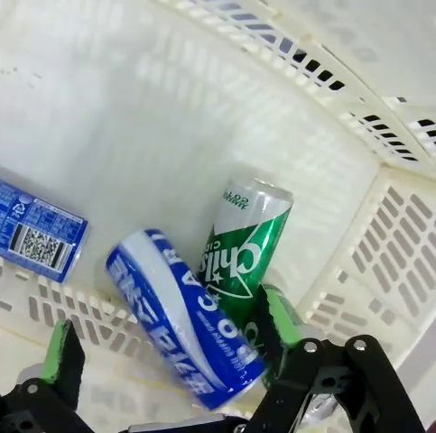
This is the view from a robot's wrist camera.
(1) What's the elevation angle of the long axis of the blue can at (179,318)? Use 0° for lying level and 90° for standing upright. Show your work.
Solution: Ends: upper (126,238); lower (234,397)
Axis, lower to upper (right, down, forward): [-0.60, -0.76, 0.26]
Up: [0.26, 0.29, -0.92]
Result: 38 degrees
